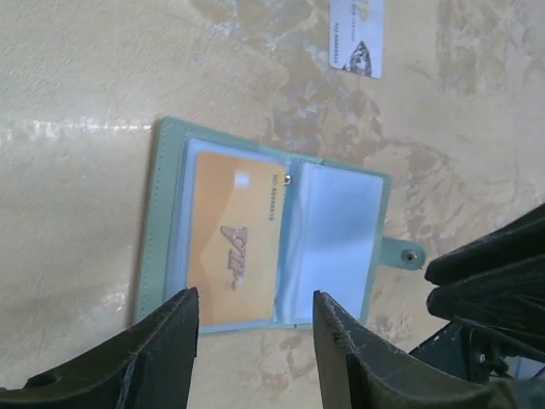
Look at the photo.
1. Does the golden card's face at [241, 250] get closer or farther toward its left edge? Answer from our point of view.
closer
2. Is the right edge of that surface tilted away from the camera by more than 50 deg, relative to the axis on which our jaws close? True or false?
false
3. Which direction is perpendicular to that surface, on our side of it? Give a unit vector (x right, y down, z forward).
[0.59, 0.03, -0.81]
